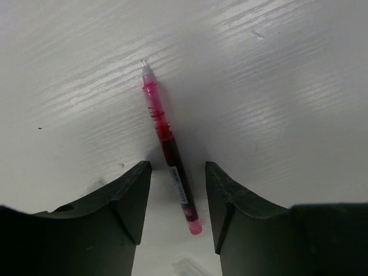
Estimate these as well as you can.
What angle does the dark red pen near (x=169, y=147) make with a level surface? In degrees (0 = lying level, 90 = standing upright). 3°
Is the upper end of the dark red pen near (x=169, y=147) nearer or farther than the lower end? nearer
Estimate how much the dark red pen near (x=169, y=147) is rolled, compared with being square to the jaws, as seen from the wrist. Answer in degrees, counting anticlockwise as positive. 18
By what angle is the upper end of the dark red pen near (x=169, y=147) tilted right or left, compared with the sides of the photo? left by 18°
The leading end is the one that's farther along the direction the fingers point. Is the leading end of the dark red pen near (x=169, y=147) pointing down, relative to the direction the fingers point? no
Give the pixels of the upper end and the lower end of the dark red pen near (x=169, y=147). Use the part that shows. (x=141, y=60) and (x=197, y=234)
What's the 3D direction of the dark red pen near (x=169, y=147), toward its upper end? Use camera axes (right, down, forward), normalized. [-0.27, -0.92, -0.28]
